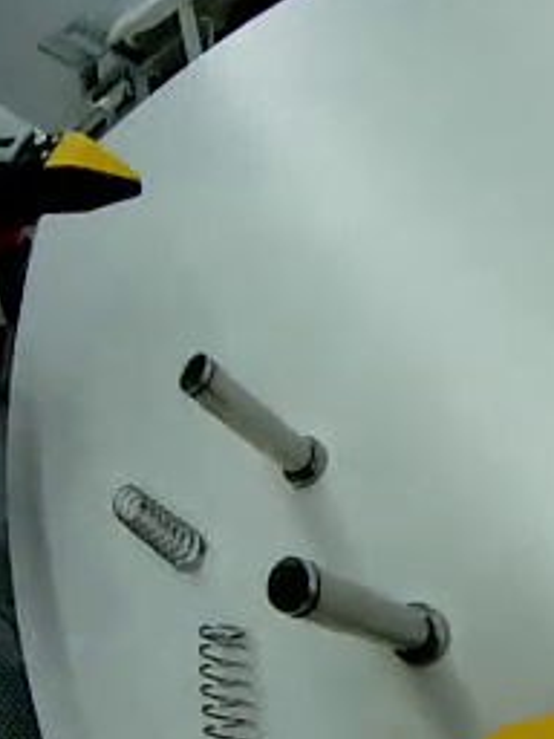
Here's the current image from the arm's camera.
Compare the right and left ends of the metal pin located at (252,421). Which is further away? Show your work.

Ends: left (186,364); right (321,475)
Axis, right to left (right, down, forward): x=-0.55, y=-0.52, z=-0.65
Result: Right

